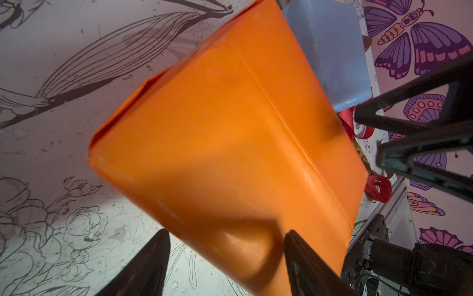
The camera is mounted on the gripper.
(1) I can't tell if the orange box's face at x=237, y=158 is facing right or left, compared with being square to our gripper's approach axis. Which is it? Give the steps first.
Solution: Normal (right, down, forward): [0.51, -0.06, -0.86]
Fingers: [-0.04, -0.47, 0.88]
Result: Right.
